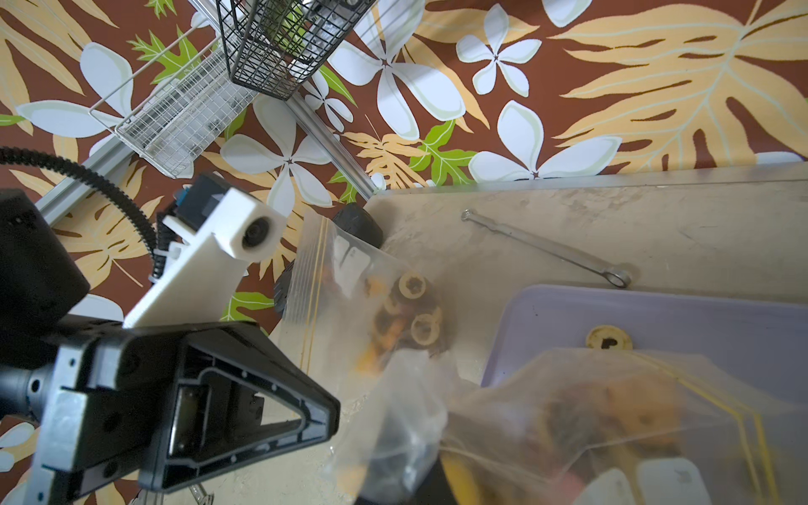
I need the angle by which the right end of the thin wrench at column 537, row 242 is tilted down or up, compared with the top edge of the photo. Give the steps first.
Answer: Ends: right column 632, row 279; left column 461, row 212
Result: 21° down
